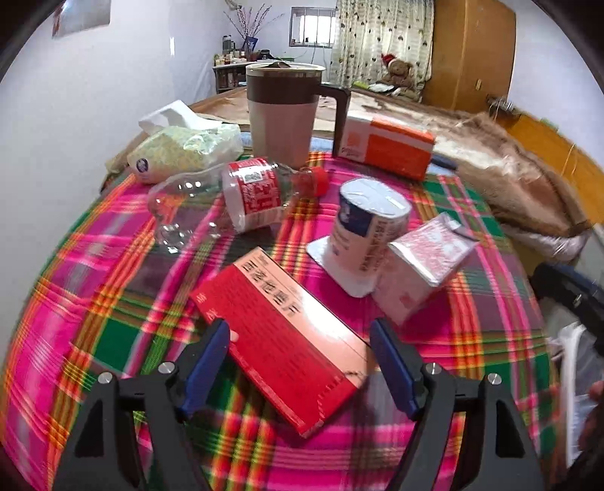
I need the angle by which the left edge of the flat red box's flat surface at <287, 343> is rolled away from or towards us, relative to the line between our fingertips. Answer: 1° away.
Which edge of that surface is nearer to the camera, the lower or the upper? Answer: Lower.
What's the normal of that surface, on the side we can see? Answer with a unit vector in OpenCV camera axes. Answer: (0.01, -0.68, -0.73)
